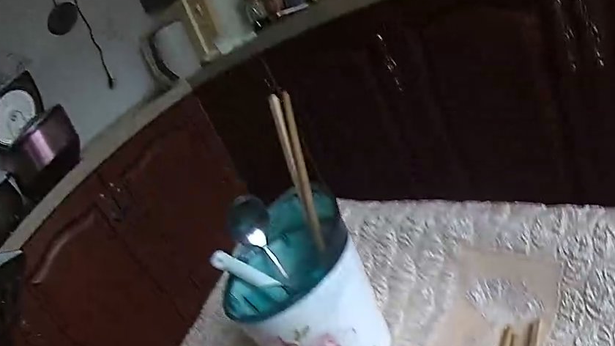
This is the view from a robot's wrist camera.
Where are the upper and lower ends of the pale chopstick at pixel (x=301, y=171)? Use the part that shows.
(x=285, y=90) and (x=320, y=252)
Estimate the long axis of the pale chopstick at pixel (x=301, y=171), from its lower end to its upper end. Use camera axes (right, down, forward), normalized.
[-0.24, -0.96, 0.12]
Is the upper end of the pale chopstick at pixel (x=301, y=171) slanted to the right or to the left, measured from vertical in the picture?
To the left
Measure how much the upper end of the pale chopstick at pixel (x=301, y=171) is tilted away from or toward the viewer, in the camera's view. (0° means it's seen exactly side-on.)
7 degrees away from the viewer
